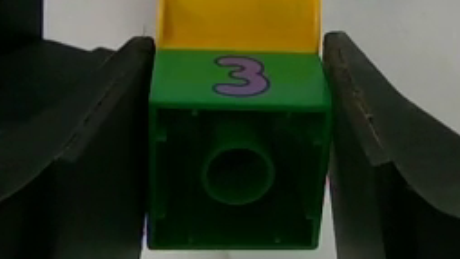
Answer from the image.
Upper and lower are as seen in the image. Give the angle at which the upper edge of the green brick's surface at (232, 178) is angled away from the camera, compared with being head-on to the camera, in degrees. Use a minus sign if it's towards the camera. -30
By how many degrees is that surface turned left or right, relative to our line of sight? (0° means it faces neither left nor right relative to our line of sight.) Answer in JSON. {"direction": "right", "degrees": 1}
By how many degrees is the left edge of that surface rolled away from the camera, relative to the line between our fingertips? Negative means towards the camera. -3
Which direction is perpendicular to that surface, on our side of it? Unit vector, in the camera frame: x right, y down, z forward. (0.01, 0.45, -0.89)
